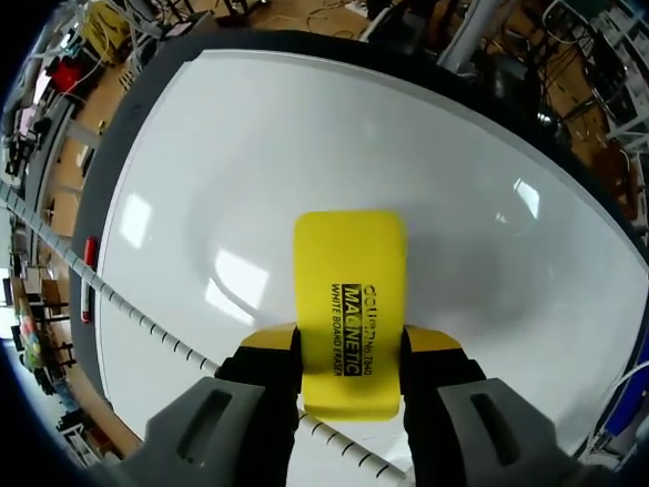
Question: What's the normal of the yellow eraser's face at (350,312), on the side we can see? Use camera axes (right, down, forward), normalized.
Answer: x=-0.11, y=-0.04, z=-0.99

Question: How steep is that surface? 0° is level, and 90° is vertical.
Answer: 1°

